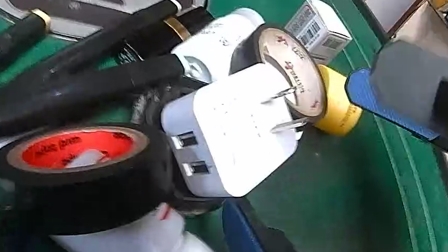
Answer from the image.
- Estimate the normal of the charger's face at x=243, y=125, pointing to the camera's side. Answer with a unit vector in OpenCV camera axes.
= x=0.64, y=-0.20, z=-0.75
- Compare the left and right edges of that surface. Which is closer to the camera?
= Left
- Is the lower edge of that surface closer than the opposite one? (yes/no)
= Yes
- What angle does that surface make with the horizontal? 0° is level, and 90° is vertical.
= 19°
